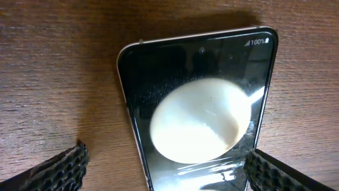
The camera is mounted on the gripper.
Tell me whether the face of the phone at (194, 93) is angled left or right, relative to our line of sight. Right
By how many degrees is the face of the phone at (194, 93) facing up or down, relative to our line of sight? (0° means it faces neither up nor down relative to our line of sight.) 26° down
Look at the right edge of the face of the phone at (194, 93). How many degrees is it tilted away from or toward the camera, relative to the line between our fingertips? 8° away from the camera
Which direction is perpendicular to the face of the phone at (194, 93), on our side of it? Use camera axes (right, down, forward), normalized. (0.13, 0.43, -0.89)
